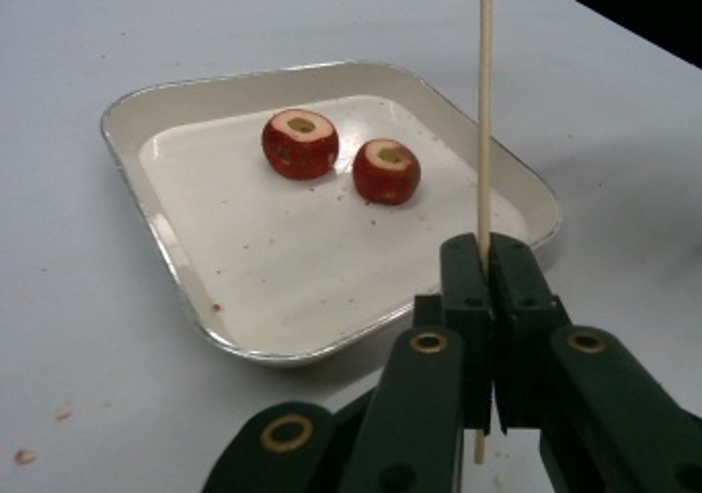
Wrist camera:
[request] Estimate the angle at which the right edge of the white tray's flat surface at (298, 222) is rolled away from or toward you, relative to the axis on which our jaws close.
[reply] Away from me by 12°
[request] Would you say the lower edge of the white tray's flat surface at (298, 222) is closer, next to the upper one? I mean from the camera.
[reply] Yes
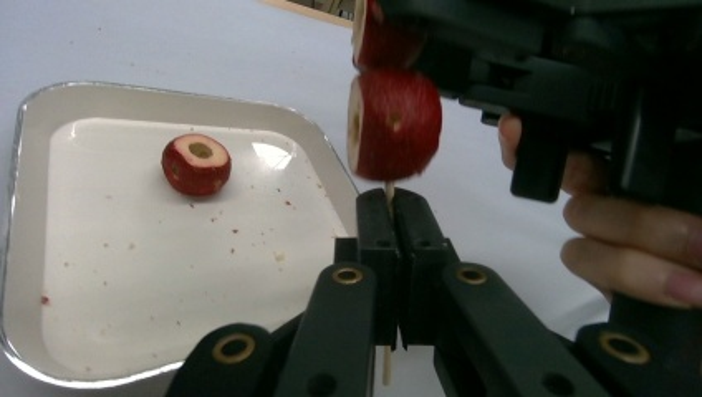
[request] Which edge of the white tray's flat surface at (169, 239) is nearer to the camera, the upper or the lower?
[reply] The lower edge
